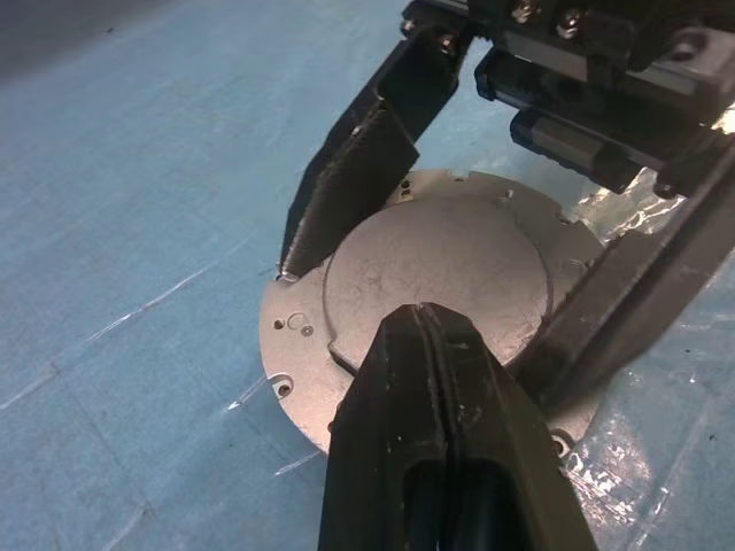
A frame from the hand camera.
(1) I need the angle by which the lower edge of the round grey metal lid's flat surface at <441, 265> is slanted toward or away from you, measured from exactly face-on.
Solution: toward by 34°
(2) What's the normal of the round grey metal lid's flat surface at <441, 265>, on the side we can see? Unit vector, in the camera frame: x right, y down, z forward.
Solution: [-0.17, -0.54, -0.83]
